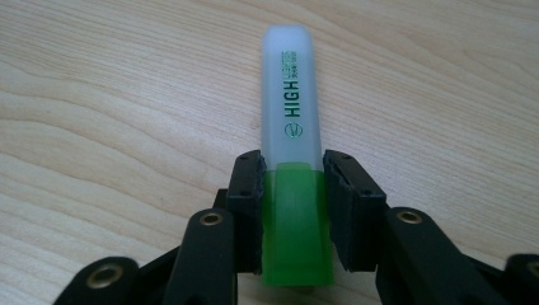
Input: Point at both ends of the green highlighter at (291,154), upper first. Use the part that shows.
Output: (287,24) and (294,285)
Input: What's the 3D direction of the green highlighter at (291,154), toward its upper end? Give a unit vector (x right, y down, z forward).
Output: x=0.01, y=-0.92, z=0.39
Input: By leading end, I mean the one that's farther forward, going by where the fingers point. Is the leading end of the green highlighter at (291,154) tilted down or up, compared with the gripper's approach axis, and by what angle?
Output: 49° up.
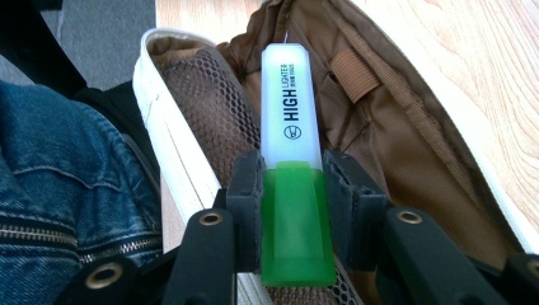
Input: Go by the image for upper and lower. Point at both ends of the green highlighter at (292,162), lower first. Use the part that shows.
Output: (294,285) and (290,42)
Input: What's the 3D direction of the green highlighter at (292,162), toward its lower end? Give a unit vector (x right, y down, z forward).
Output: x=-0.03, y=0.85, z=-0.53
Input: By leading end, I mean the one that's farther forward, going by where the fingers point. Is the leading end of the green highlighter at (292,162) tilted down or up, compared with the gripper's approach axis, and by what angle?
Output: 40° up.
